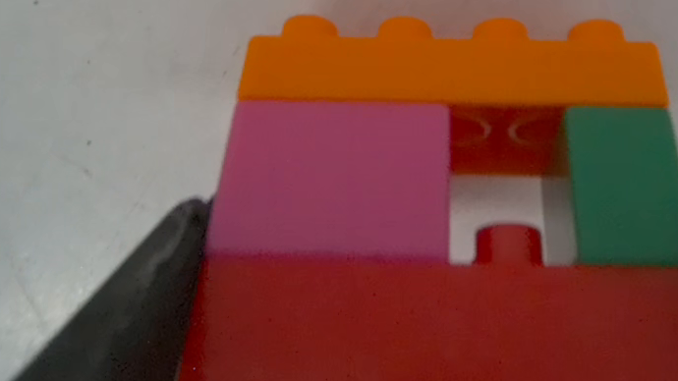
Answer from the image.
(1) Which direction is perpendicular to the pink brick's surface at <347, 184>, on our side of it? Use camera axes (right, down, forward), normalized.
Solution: (-0.12, -0.27, -0.96)
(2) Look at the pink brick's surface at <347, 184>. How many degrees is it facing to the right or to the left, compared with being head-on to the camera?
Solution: 7° to the left
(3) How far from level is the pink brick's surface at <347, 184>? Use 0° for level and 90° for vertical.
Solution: 42°
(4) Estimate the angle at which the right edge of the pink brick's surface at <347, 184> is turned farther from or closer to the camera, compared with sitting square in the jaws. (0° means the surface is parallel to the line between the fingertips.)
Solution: 1° farther from the camera
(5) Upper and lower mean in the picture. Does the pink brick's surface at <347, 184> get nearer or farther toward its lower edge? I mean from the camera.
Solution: nearer
